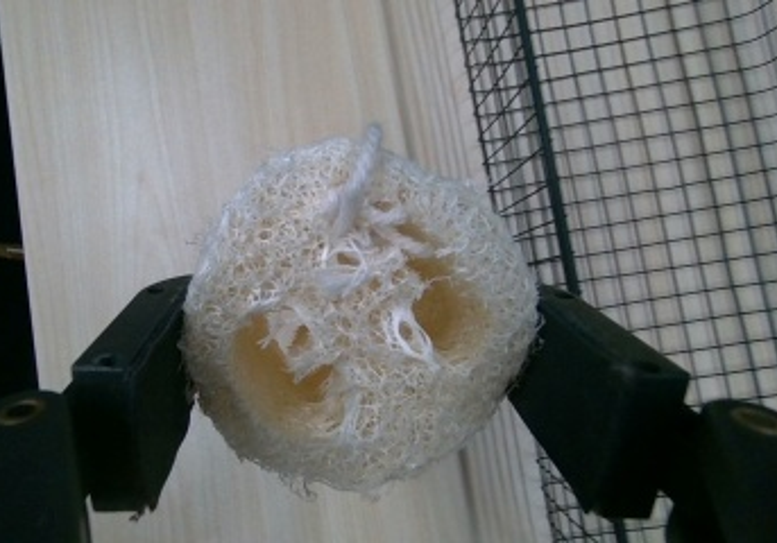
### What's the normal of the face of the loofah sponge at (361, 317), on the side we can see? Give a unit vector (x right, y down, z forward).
[0.20, 0.13, -0.97]

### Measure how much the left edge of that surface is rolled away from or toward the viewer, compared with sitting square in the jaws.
1° toward

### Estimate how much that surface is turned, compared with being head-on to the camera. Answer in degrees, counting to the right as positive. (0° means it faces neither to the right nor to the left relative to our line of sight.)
9

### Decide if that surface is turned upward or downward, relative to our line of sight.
Down

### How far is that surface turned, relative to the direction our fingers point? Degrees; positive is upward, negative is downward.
10

